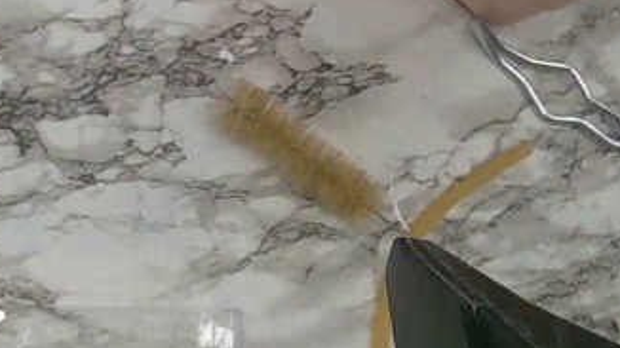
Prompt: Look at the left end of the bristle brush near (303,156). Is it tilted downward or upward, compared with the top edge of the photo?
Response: up

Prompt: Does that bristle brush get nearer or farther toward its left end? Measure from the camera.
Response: nearer

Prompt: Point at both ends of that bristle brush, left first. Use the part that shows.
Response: (227,93) and (380,219)

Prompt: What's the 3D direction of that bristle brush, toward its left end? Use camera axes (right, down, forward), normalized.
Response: x=-0.76, y=-0.63, z=-0.17

